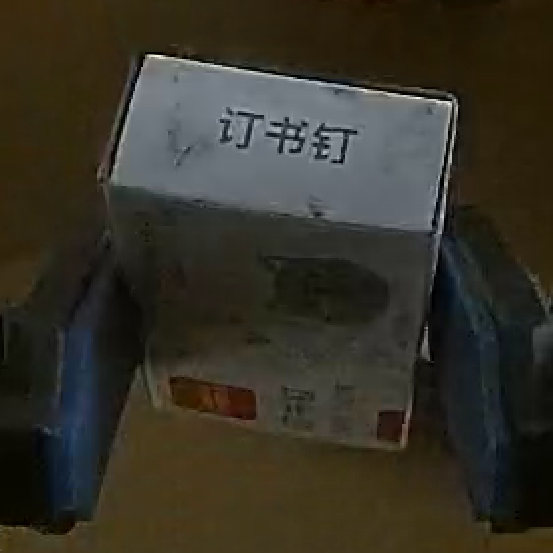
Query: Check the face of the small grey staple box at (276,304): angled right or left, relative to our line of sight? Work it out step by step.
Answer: Normal (right, down, forward): [-0.17, 0.76, -0.63]
Result: left
